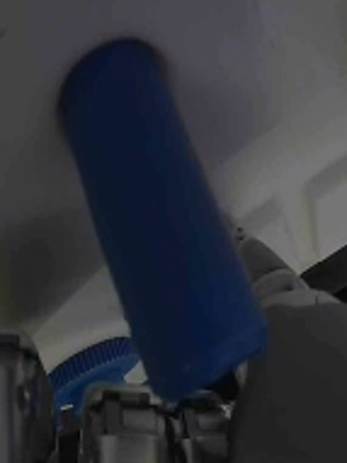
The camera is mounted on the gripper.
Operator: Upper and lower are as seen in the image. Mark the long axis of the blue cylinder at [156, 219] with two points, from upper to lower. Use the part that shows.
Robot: [88, 54] and [223, 375]
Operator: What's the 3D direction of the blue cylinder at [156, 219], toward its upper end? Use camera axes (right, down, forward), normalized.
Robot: x=-0.44, y=-0.80, z=0.41
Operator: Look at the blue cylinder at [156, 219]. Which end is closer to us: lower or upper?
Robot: lower
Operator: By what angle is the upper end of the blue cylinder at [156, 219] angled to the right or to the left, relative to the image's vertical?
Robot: left by 23 degrees
